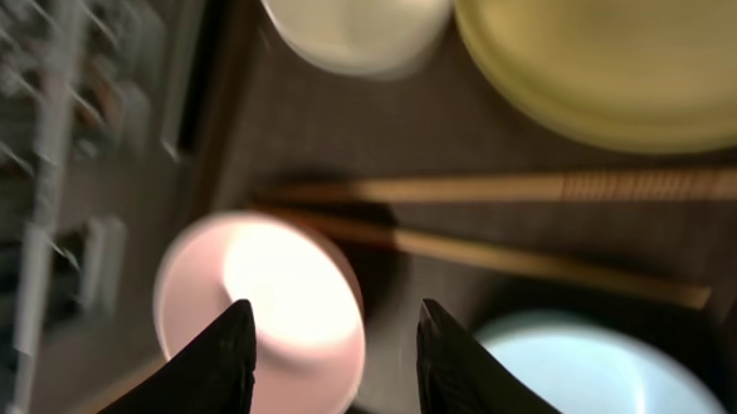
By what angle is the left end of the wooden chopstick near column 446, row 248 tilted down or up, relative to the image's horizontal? up by 11°
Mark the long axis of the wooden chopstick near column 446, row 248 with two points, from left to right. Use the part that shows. column 251, row 209 and column 710, row 301
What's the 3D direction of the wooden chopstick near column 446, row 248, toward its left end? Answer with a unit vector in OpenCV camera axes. (-0.97, -0.17, 0.18)
